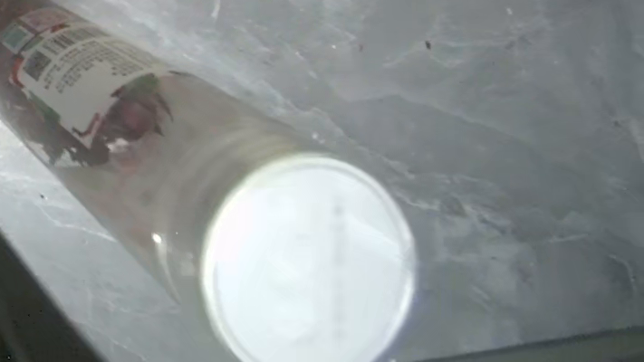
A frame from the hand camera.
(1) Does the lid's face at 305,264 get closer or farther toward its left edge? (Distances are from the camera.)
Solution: Closer
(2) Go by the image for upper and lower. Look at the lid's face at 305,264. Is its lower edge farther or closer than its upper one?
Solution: Farther
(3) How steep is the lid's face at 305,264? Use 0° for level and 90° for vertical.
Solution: 3 degrees
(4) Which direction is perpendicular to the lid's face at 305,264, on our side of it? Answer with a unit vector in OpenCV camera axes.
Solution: [0.65, 0.40, -0.64]
